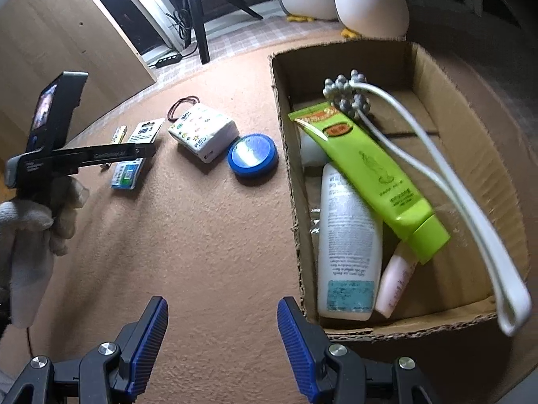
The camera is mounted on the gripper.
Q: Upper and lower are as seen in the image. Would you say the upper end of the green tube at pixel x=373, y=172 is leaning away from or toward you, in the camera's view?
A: Away
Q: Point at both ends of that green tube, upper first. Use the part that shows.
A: x=298, y=102 and x=435, y=254
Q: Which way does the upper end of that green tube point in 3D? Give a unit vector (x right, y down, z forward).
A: x=-0.44, y=-0.71, z=0.55
